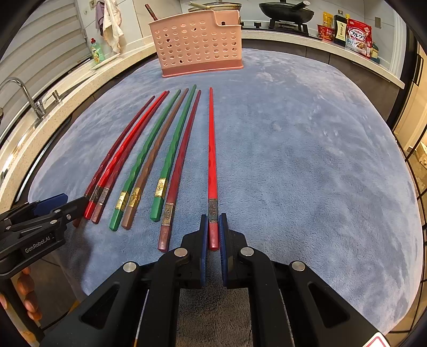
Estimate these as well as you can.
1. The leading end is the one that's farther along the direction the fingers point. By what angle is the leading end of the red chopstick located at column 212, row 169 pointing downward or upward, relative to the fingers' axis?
Upward by 41°.
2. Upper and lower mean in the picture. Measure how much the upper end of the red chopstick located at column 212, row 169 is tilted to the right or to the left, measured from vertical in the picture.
To the left by 1°.
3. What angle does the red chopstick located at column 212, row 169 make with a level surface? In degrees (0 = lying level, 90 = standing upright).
0°.
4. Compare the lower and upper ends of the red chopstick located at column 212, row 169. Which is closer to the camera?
The lower end.
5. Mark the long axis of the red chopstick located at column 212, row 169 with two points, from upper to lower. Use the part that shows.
column 211, row 87 and column 214, row 250
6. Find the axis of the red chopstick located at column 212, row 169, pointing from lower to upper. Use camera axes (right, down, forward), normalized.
x=-0.02, y=-0.81, z=0.59
